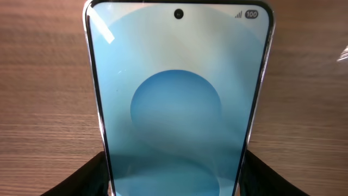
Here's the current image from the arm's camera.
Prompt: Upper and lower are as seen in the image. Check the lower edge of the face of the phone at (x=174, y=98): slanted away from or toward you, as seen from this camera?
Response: Away.

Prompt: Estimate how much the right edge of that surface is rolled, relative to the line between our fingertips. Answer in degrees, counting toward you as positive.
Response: 0

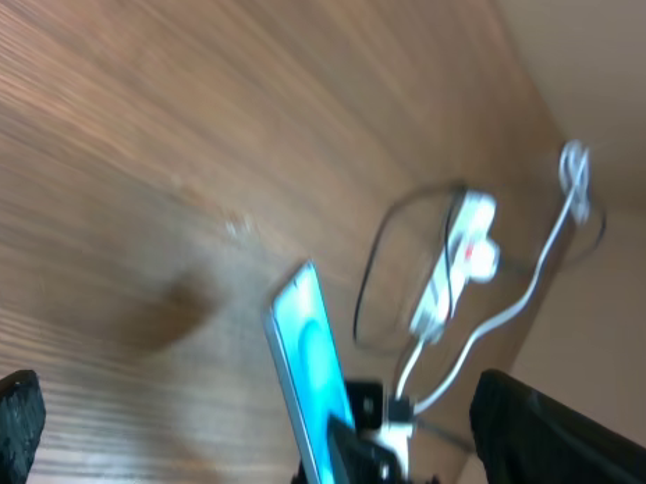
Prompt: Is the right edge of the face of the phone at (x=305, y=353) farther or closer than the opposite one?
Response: Farther.

